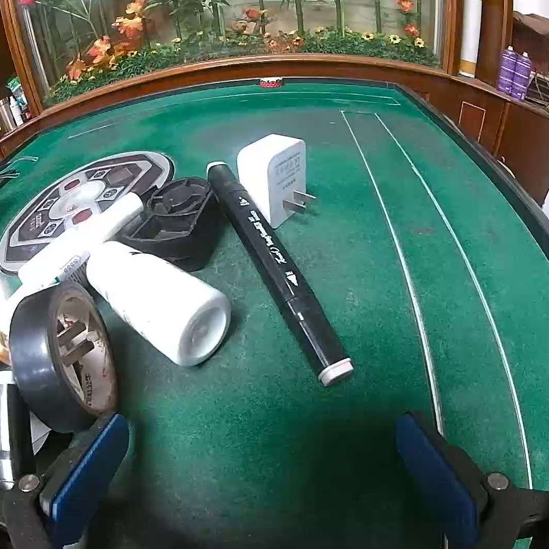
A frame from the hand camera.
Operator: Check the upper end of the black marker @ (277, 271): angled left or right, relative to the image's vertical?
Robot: Left
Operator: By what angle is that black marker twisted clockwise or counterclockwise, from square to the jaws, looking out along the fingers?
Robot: 31 degrees counterclockwise
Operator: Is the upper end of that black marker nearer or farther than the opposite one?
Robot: Farther
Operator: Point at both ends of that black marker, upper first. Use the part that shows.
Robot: (212, 163) and (340, 381)
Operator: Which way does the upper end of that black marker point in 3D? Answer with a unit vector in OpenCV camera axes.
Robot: (-0.43, -0.74, 0.52)
